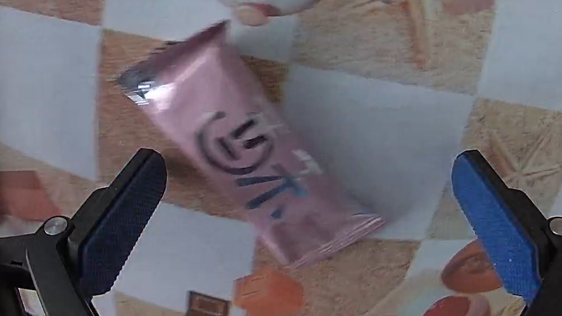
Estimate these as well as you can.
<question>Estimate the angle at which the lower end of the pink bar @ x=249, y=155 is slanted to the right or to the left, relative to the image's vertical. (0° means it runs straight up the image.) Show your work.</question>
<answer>Ends: lower x=346, y=261; upper x=161, y=40
Result: 40 degrees right</answer>
